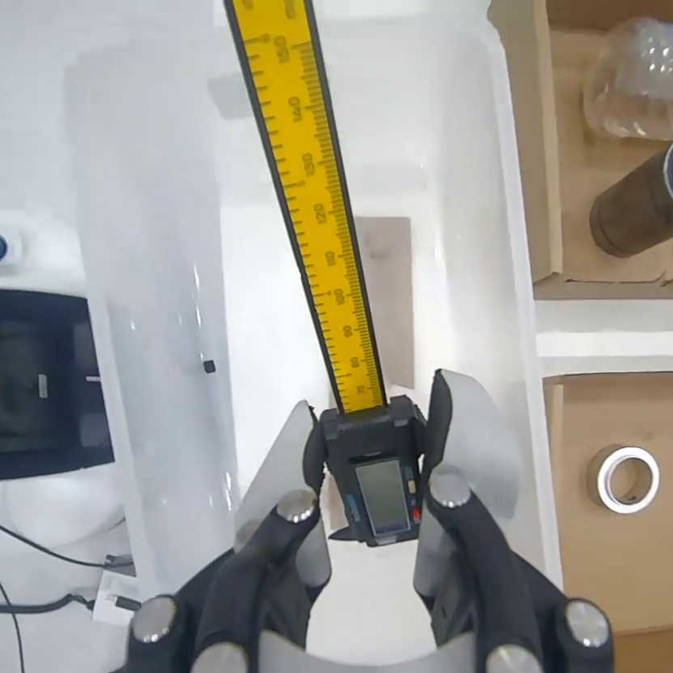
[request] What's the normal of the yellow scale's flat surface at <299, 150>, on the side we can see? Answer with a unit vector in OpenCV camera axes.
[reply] x=0.02, y=0.42, z=-0.91
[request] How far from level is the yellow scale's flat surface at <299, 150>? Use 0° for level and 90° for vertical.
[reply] 32°.
